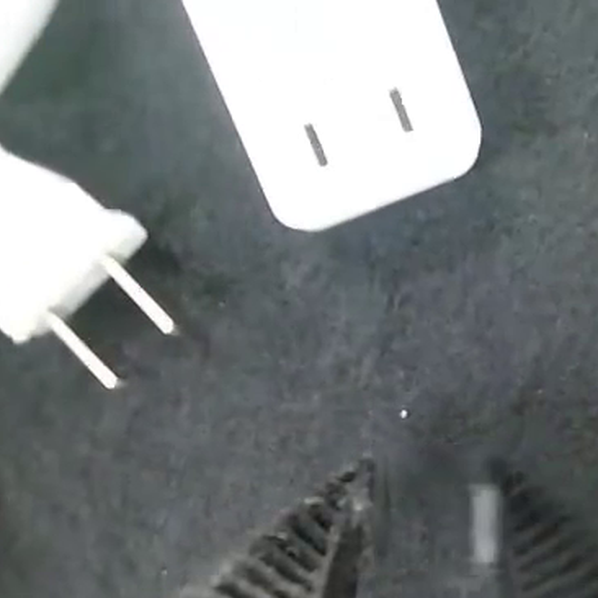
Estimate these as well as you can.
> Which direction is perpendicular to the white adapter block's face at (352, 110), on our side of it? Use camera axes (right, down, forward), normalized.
x=-0.24, y=0.24, z=-0.94
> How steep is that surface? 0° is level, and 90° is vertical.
5°
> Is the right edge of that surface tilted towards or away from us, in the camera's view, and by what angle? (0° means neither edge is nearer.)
10° towards
